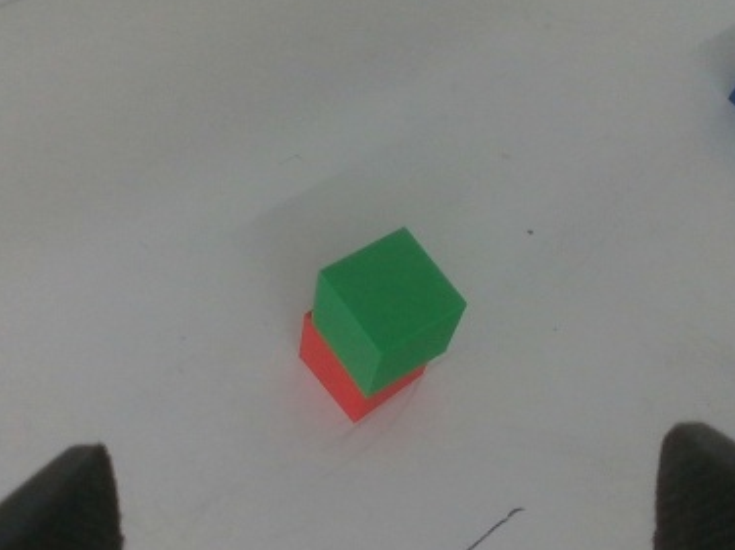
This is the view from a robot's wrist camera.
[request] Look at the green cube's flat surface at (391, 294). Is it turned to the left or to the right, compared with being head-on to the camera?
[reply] right
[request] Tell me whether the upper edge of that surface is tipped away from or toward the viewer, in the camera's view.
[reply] away
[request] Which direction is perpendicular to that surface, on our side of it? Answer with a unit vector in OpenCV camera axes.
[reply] [0.15, -0.42, -0.90]
